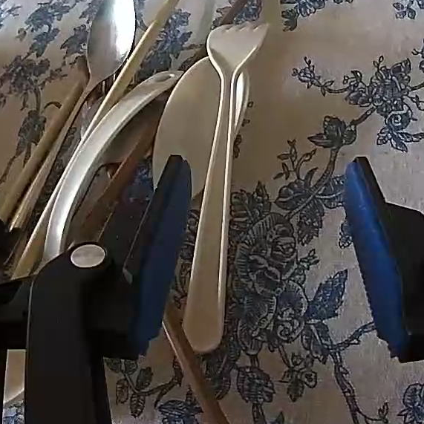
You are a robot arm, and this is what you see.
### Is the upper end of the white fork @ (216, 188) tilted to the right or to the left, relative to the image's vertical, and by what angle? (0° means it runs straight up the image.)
Right by 6 deg

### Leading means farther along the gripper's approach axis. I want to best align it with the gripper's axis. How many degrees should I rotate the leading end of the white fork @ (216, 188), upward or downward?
Turn it down by 42 deg

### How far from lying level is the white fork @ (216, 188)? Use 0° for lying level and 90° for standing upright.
9 deg

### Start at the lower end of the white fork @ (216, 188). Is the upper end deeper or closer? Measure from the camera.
Deeper

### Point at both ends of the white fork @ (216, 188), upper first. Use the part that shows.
(235, 21) and (201, 353)

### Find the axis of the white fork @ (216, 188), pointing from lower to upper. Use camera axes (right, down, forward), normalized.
(0.10, -0.97, 0.23)

